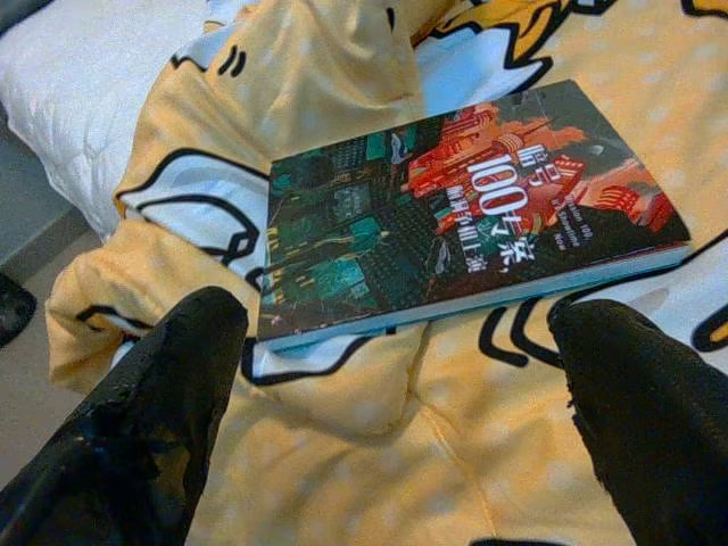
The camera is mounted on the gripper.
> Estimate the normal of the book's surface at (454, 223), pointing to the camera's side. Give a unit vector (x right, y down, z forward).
(-0.31, -0.59, -0.75)
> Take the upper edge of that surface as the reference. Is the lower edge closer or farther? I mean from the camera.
closer
